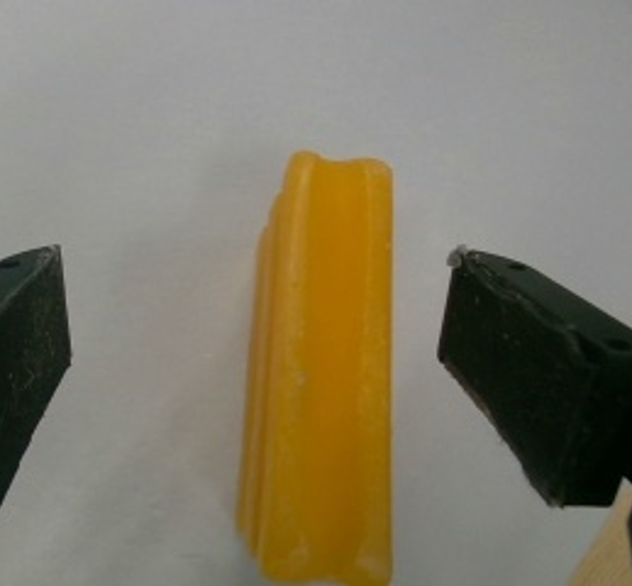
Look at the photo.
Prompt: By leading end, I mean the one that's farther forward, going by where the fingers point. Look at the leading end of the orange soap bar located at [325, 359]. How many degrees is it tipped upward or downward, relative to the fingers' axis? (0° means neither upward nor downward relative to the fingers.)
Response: up by 57°

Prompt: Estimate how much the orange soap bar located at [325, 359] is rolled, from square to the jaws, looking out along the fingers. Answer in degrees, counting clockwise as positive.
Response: 5

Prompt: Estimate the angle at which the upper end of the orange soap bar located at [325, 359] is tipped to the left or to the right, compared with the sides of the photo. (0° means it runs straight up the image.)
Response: right by 1°

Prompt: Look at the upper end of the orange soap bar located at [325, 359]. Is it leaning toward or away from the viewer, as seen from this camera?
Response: away

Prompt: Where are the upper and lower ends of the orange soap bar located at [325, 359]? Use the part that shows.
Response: [329, 152] and [319, 585]

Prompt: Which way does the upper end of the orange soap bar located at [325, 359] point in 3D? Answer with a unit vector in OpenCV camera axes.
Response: [0.03, -0.96, 0.28]

